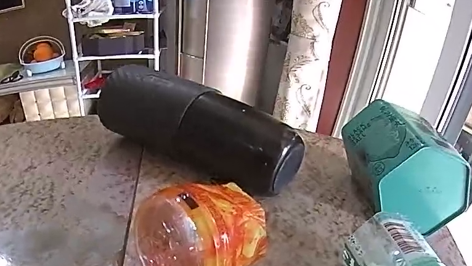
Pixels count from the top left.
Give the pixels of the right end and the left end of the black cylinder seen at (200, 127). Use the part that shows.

(293, 177) and (101, 90)

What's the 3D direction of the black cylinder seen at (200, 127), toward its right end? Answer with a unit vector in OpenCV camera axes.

x=0.84, y=0.43, z=-0.34

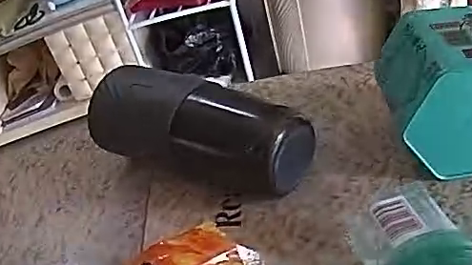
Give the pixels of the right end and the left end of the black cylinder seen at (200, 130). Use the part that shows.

(307, 170) and (92, 95)

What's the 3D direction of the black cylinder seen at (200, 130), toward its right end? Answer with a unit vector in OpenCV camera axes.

x=0.81, y=0.32, z=-0.49

